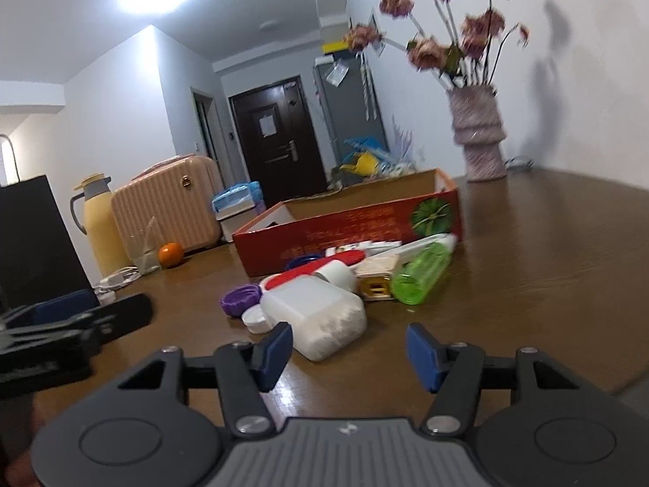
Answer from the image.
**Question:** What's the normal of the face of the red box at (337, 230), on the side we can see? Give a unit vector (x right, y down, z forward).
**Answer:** (-0.21, 0.35, -0.91)

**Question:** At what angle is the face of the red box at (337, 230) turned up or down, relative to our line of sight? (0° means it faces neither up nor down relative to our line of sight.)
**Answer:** 19° down

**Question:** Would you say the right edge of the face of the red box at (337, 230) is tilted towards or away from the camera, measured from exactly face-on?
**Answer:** towards

